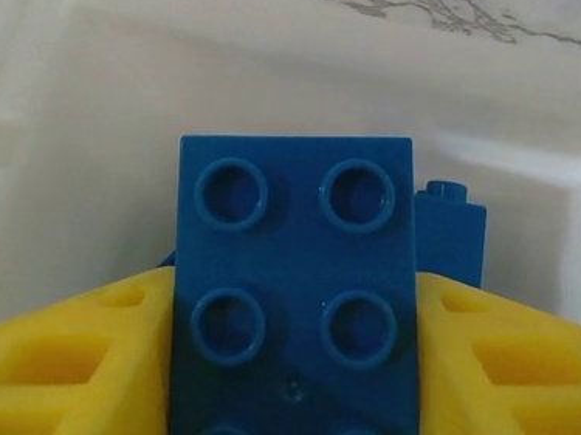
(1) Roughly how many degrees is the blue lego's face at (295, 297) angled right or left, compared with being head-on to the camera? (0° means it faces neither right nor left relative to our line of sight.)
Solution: left by 3 deg
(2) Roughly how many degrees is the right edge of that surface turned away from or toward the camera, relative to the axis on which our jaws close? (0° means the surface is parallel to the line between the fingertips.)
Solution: toward by 2 deg
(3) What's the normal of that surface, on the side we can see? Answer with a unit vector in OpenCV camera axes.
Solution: x=-0.05, y=0.05, z=-1.00
